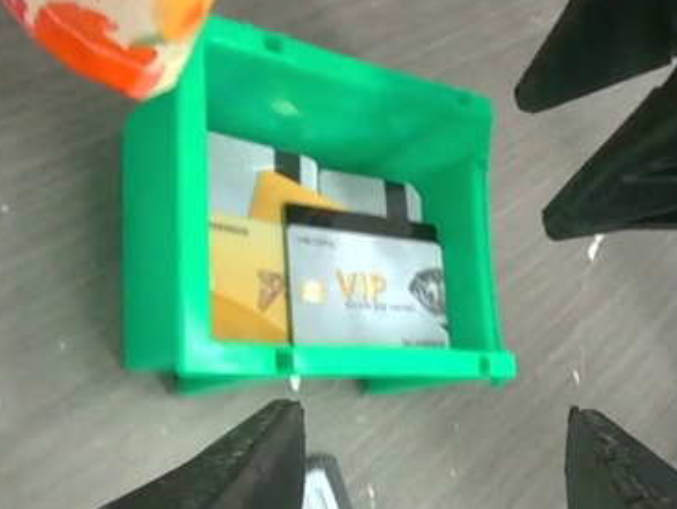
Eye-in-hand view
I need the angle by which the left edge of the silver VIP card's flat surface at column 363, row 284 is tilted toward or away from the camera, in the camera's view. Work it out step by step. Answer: Normal (right, down, forward): x=0.57, y=-0.22, z=-0.79
Result: 37 deg toward
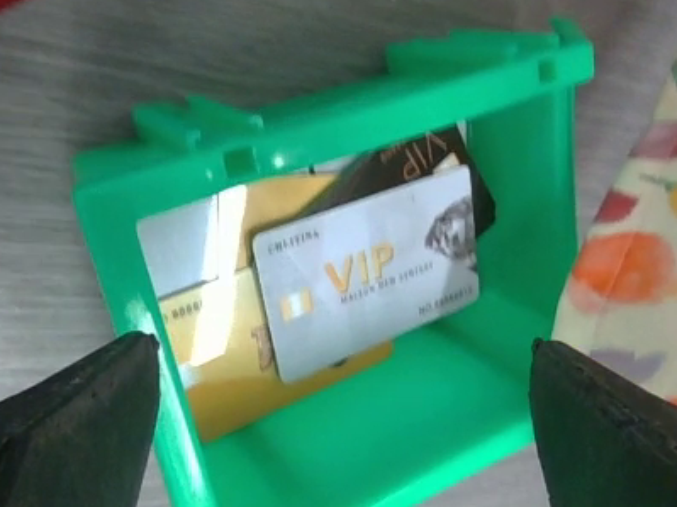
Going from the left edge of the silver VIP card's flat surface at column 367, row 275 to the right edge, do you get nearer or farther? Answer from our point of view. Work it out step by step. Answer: Normal (right, down, forward): x=0.49, y=0.26, z=-0.83
Result: farther
